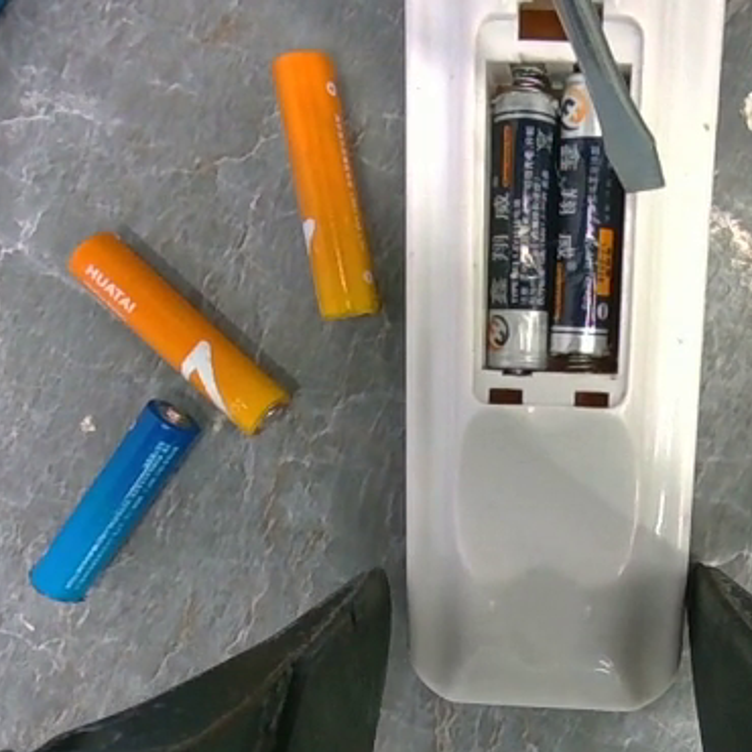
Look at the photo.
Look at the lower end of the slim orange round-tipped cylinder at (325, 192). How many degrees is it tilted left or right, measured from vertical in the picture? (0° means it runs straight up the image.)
right by 12 degrees
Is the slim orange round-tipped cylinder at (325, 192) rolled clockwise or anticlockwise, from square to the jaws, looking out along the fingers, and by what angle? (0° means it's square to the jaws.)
anticlockwise by 12 degrees
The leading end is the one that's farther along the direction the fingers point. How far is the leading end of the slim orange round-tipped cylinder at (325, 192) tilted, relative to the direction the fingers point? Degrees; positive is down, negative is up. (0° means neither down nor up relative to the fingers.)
-52
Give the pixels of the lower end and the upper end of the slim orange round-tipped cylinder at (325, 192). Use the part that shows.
(351, 316) and (296, 52)
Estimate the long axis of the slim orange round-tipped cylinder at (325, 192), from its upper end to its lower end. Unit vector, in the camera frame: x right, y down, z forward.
x=0.19, y=0.98, z=0.02
